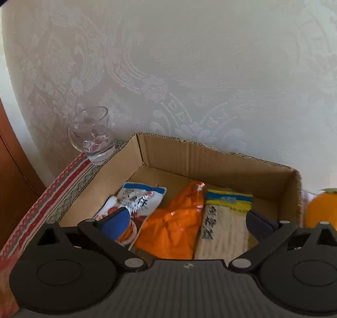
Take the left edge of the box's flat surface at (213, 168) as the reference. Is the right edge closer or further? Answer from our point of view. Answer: Closer.
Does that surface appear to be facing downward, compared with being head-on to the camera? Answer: Yes.
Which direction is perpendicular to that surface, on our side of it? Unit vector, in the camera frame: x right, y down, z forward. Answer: [-0.44, 0.58, -0.69]
